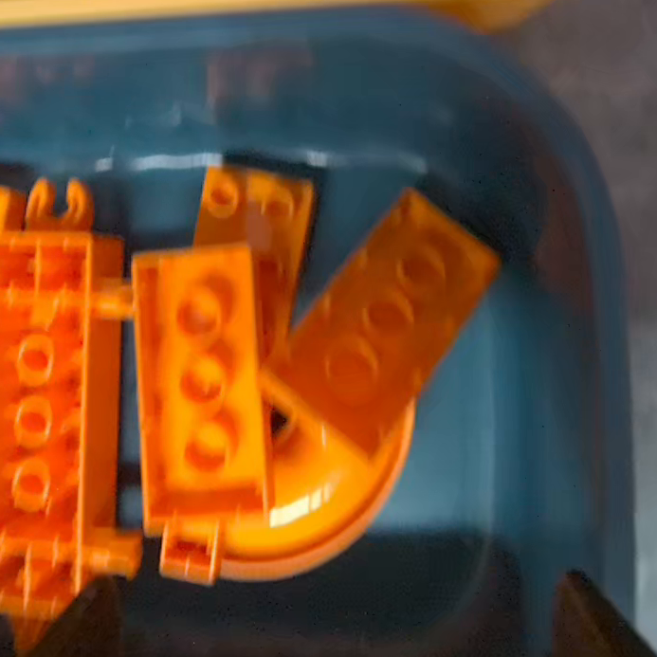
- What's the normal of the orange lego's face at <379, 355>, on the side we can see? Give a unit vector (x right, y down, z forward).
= x=0.17, y=-0.37, z=-0.91
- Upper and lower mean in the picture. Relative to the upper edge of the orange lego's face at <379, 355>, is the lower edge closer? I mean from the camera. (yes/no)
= Yes.
